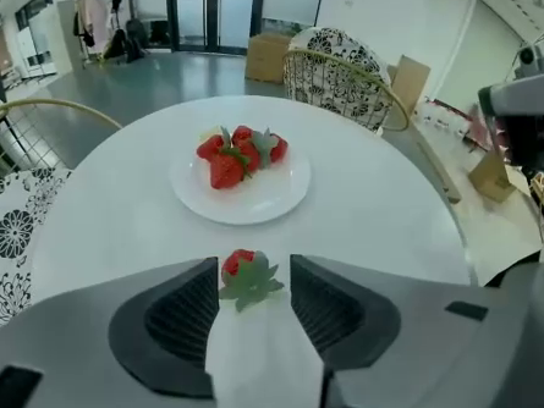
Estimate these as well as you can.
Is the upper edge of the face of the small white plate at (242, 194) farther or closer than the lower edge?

Farther

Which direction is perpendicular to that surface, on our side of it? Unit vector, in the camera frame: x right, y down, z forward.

[0.14, -0.61, -0.78]

